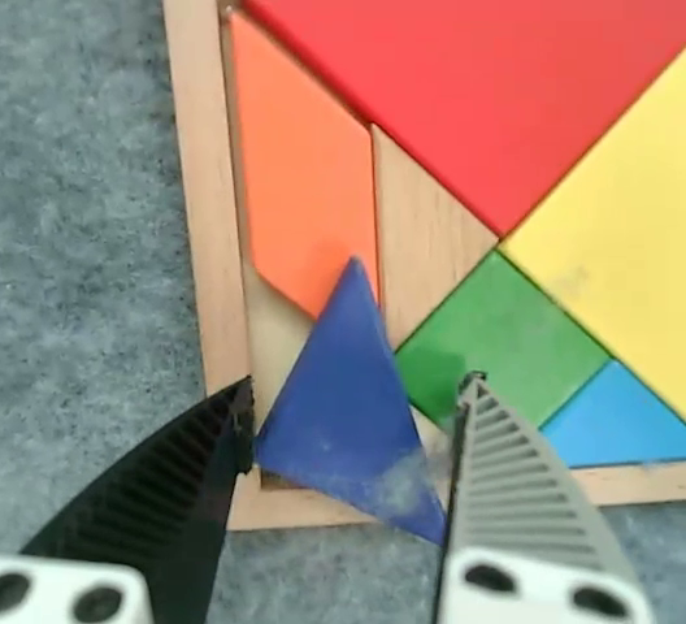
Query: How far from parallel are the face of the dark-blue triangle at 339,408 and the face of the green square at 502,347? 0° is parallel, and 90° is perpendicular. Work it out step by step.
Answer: Normal (right, down, forward): (0.02, 0.17, -0.99)
Other normal: (0.12, 0.22, -0.97)
Result: 7°.
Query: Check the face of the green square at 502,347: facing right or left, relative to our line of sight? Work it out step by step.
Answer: Normal (right, down, forward): (0.12, 0.22, -0.97)
Result: Right.
